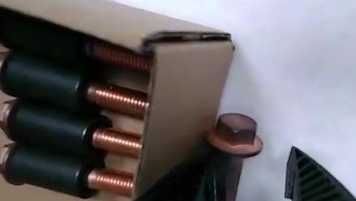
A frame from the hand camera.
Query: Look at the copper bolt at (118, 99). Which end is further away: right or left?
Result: Left.
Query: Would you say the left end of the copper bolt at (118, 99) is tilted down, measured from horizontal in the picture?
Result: No.
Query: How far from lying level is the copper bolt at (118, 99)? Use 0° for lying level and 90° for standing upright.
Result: 9°.
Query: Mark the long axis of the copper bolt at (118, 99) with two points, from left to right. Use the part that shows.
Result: (87, 90) and (148, 107)
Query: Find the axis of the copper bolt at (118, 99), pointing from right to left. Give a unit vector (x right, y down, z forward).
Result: x=-0.93, y=-0.26, z=0.28
